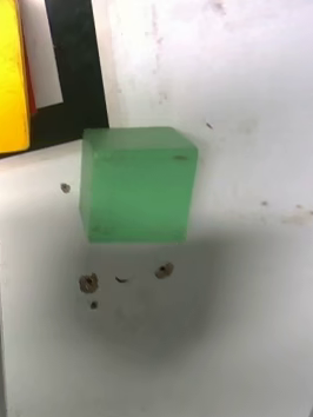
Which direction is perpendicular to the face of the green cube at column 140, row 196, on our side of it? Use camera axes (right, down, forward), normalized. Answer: x=0.24, y=0.37, z=-0.90
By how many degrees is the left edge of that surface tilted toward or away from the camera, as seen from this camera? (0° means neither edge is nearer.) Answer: toward the camera by 13°
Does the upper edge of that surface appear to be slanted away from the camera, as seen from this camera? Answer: no
